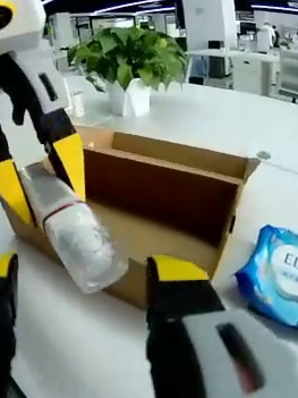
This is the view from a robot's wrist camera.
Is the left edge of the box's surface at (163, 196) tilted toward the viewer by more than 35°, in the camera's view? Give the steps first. Normal (right, down, forward): x=-0.45, y=0.48, z=-0.76
Result: No
